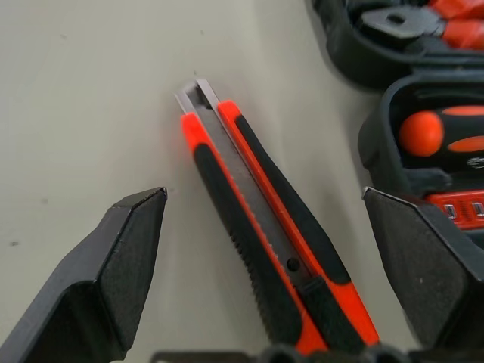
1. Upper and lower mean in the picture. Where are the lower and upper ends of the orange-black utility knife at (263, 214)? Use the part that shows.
(353, 357) and (183, 87)
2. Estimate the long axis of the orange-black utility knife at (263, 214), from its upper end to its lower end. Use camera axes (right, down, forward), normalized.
x=0.50, y=0.80, z=-0.33
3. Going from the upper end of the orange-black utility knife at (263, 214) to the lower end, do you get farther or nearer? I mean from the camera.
nearer
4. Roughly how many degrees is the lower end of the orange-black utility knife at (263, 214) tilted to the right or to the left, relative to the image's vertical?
32 degrees right
